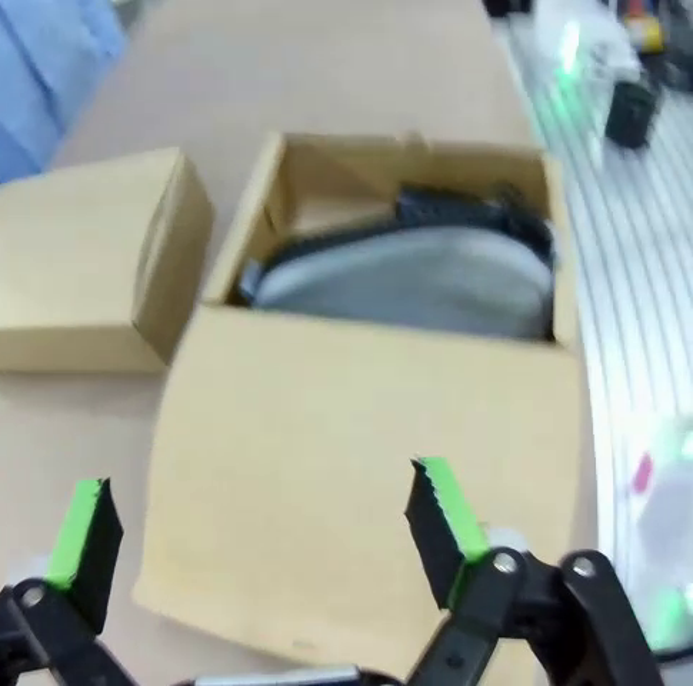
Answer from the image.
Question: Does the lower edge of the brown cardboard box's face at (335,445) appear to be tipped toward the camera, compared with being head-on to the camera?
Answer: Yes

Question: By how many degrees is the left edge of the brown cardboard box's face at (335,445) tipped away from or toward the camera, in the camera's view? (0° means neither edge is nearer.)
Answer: 8° away

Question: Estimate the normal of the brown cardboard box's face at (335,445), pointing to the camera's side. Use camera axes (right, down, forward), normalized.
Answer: [-0.12, -0.42, -0.90]

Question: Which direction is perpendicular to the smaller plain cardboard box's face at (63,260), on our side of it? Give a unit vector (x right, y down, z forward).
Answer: [-0.08, -0.46, -0.88]

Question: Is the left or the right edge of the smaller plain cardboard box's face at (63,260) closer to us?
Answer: Right

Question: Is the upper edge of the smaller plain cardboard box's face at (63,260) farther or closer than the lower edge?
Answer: Farther

